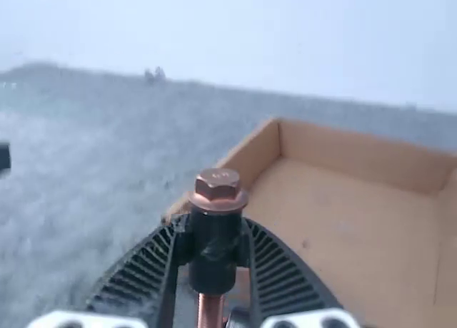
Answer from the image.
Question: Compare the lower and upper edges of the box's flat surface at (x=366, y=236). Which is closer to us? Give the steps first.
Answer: Normal (right, down, forward): (-0.07, -0.80, -0.60)
Result: the lower edge

